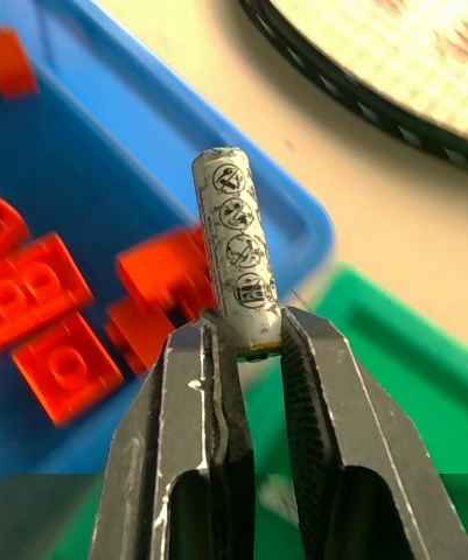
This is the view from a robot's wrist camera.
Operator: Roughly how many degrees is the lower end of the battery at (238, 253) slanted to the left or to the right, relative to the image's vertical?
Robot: To the right by 12 degrees.
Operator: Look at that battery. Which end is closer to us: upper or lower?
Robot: The lower end.
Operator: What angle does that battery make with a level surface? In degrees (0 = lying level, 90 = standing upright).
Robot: 2 degrees.
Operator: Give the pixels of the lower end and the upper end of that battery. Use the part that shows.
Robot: (261, 357) and (215, 148)
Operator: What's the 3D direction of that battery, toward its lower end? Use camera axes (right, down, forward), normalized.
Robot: [0.19, 0.92, -0.33]
